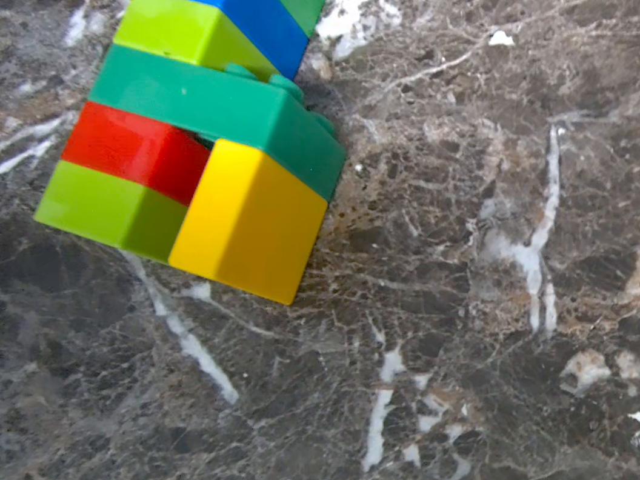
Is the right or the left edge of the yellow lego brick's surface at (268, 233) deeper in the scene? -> right
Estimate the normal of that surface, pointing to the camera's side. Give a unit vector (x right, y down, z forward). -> [0.74, 0.20, -0.64]
